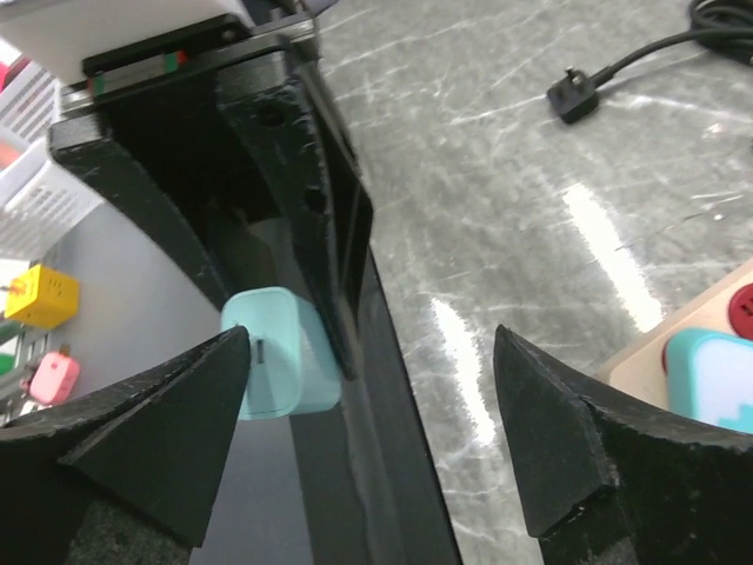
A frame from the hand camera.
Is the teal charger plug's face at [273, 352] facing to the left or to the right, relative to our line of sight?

left

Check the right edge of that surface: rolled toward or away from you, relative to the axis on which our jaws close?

toward

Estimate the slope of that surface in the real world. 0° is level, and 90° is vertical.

19°

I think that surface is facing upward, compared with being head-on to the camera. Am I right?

yes

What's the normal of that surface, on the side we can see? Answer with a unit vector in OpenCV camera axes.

x=-0.17, y=-0.28, z=-0.94

